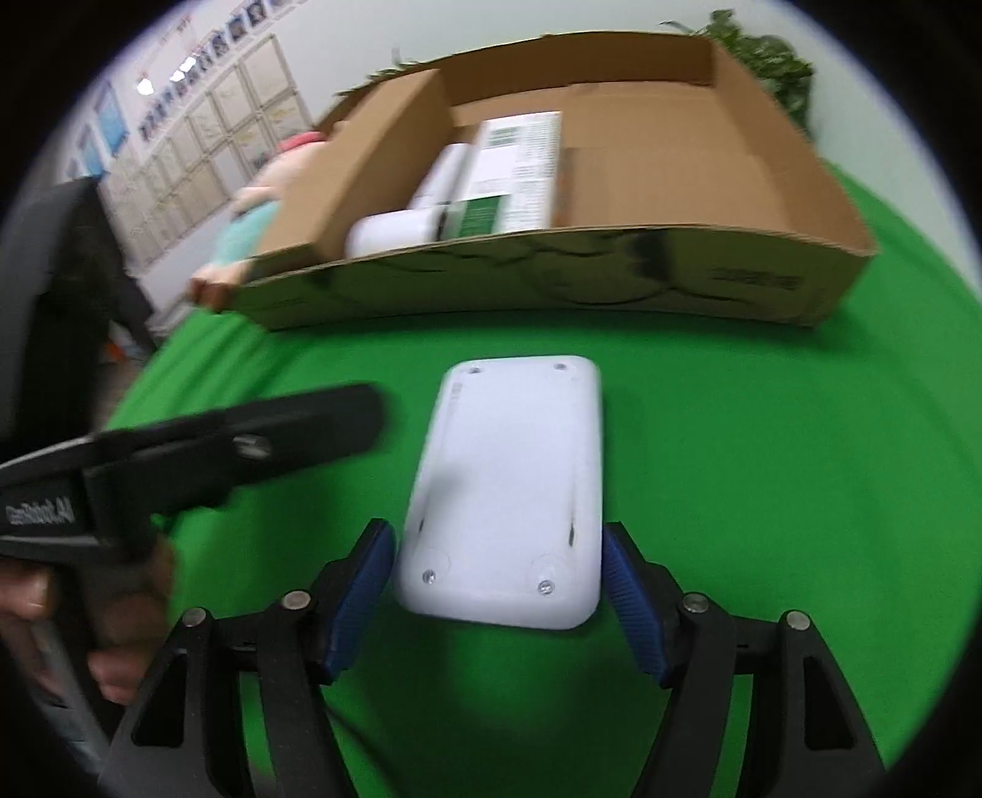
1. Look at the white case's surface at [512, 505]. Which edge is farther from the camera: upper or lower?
The upper edge.
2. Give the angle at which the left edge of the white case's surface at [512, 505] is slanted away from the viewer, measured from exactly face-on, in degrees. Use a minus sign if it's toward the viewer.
8
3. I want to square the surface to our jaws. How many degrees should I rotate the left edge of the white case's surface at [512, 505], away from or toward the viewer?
Turn it toward the viewer by 10°.
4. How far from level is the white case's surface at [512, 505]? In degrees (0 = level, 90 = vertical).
4°.
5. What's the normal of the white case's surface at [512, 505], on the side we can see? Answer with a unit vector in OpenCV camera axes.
x=-0.17, y=-0.64, z=-0.75
